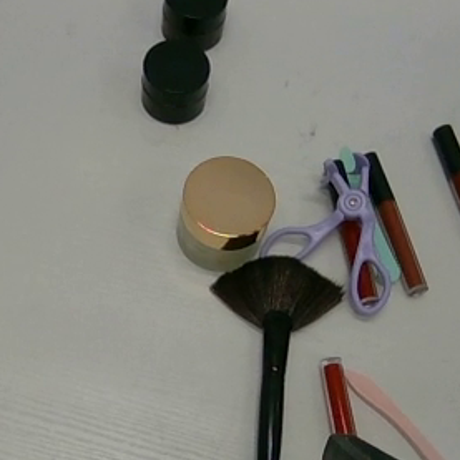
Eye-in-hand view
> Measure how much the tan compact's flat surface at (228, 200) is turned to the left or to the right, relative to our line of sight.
right by 10°
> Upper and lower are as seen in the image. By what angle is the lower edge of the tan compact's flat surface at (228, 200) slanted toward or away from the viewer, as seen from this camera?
toward by 30°
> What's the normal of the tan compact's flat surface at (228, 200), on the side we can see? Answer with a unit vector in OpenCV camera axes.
x=0.15, y=-0.46, z=-0.88
